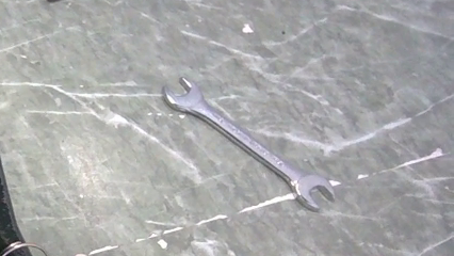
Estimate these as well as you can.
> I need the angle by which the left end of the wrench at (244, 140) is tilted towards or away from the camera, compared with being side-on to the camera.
0°.
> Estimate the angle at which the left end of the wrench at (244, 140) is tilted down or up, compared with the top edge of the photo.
37° up.
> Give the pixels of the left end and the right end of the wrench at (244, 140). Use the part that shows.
(166, 82) and (329, 204)
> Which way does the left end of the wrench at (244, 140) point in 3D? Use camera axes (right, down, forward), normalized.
(-0.78, -0.63, 0.04)
